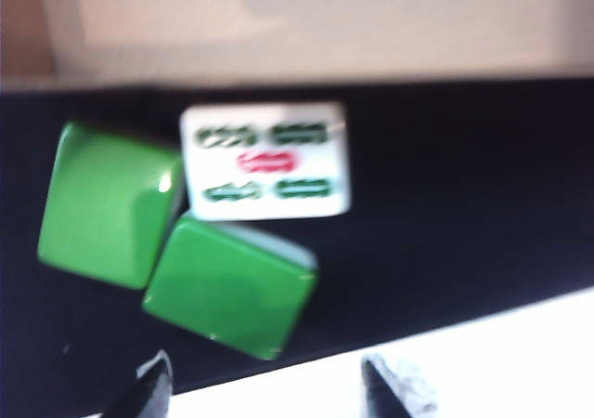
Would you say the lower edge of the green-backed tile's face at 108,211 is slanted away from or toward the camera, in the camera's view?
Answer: Away
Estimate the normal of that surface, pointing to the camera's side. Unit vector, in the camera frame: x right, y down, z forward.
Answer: (-0.01, 0.21, -0.98)
